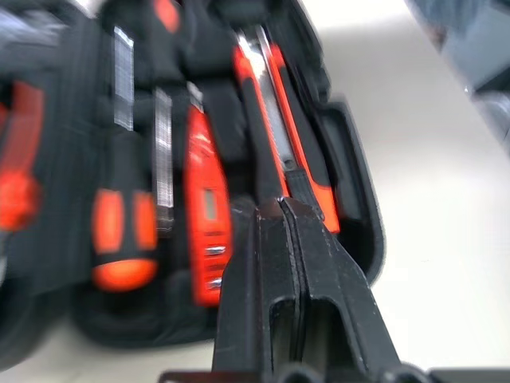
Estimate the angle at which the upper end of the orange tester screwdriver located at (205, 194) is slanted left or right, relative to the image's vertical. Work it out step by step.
Ends: upper (197, 83); lower (214, 306)
Result: 5 degrees left.
